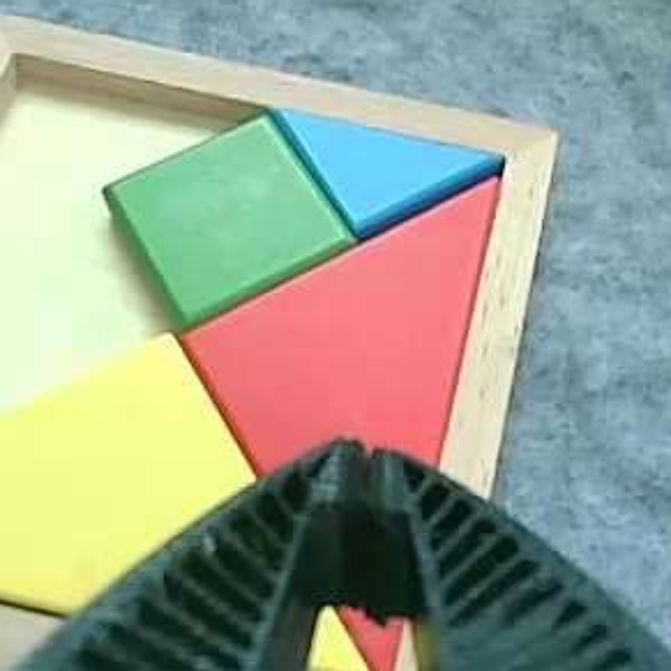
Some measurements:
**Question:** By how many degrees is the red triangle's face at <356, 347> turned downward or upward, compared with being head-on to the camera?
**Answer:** Upward by 26°

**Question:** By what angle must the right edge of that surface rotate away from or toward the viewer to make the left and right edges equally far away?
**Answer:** Turn it toward the viewer by 1°

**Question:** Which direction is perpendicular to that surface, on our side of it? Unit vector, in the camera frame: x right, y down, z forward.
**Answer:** (0.00, -0.44, -0.90)

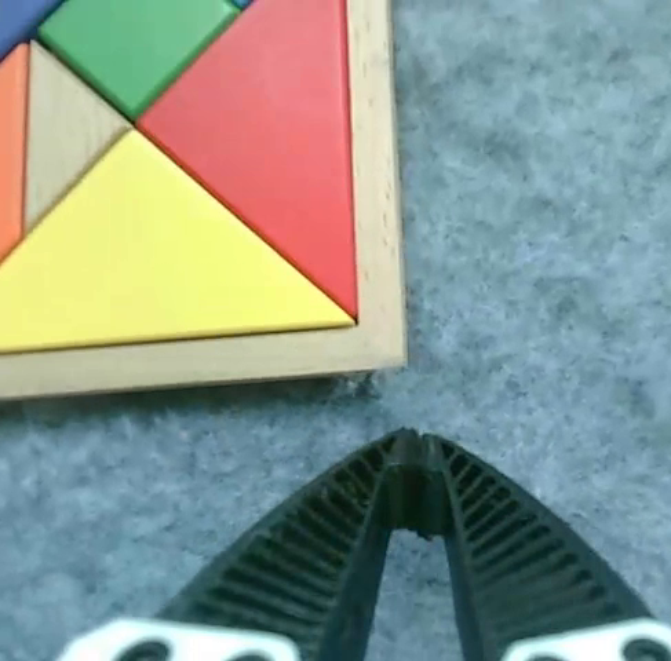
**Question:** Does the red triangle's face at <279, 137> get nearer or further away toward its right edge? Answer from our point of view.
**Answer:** Nearer

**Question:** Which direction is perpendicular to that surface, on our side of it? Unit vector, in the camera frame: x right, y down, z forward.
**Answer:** (-0.22, -0.16, -0.96)

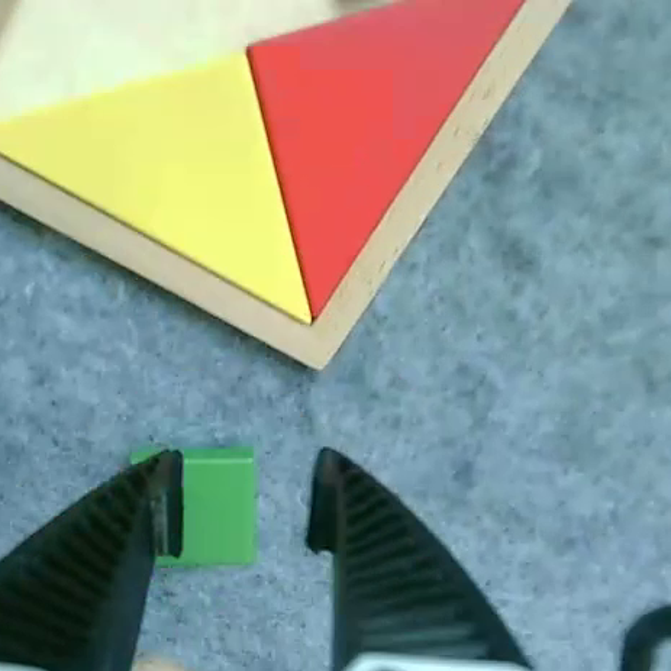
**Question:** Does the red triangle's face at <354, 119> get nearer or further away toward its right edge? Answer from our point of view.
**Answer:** Further away

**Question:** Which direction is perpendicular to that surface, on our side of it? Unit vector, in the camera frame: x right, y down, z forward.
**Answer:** (0.19, 0.28, -0.94)

